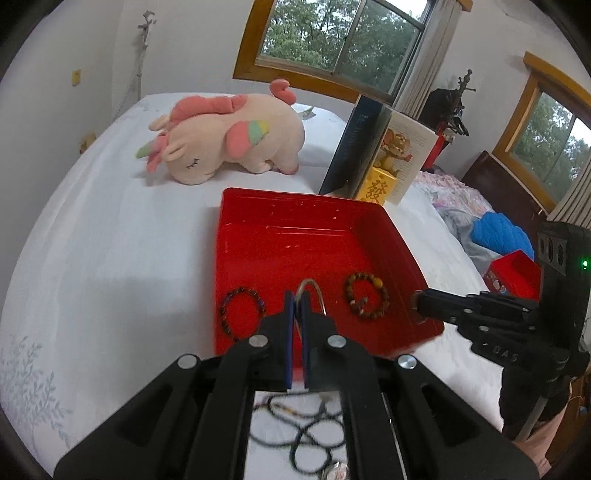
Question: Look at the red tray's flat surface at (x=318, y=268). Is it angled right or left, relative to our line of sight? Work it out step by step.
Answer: Normal (right, down, forward): (0.24, -0.67, -0.70)
Result: right

